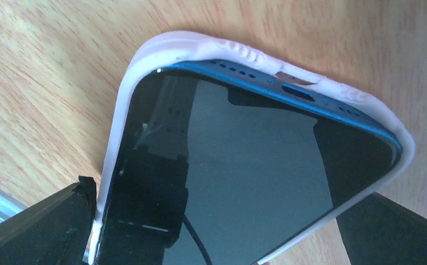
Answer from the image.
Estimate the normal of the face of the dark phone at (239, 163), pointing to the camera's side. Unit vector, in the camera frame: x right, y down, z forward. [-0.06, 0.68, -0.73]
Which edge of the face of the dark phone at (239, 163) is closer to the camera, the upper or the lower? Upper.
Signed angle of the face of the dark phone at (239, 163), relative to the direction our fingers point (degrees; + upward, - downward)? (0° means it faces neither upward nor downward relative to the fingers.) -11
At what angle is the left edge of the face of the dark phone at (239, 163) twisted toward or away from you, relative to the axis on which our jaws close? Away by 3°.
